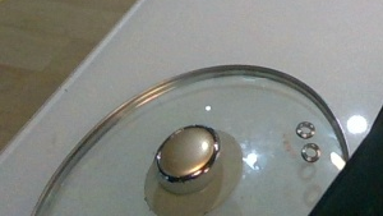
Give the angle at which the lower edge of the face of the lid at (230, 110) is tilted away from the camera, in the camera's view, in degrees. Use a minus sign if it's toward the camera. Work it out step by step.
Normal (right, down, forward): (-0.26, -0.63, -0.73)
Result: -39

